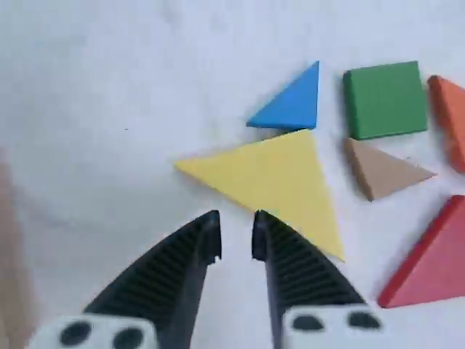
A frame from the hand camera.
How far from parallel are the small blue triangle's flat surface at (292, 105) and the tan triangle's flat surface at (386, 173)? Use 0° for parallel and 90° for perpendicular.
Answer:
3 degrees.
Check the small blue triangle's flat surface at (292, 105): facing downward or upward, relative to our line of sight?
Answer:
Up.
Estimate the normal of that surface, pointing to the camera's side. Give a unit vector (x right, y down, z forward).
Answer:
x=-0.01, y=-0.08, z=-1.00
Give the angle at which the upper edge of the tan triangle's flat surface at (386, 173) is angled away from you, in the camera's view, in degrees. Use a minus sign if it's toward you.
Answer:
3
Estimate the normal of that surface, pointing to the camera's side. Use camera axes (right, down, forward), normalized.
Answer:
x=0.01, y=-0.04, z=-1.00
